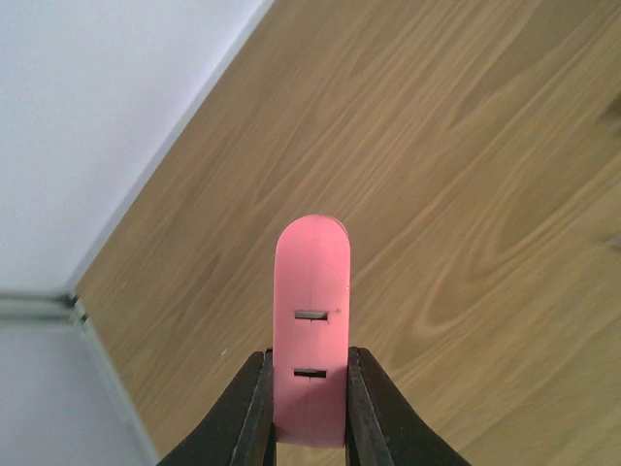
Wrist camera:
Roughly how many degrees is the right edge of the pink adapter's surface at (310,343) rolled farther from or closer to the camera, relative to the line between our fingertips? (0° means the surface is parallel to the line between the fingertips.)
Closer to the camera by 6°.
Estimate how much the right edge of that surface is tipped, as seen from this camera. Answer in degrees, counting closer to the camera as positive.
6
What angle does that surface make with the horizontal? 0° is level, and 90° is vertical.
24°.
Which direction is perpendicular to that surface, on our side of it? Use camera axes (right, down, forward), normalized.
(-0.11, -0.04, -0.99)
